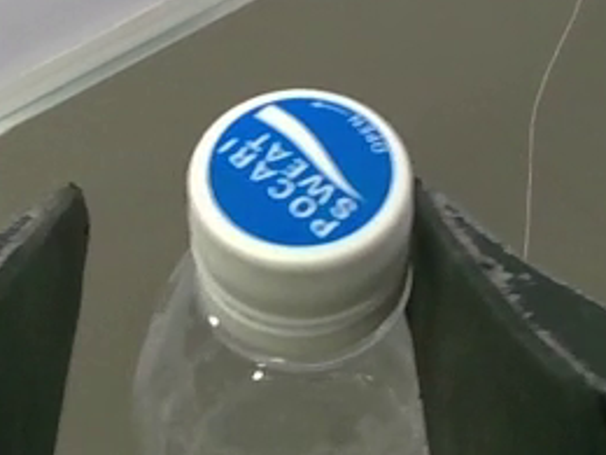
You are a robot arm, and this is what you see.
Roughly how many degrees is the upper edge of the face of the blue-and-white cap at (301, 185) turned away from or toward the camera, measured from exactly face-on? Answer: 32 degrees away
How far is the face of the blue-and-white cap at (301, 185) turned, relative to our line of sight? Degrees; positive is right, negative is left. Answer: -3
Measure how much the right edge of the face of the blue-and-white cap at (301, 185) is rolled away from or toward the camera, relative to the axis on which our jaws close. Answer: 5 degrees toward
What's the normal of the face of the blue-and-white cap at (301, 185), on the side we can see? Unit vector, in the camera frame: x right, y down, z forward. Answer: x=-0.04, y=-0.49, z=-0.87
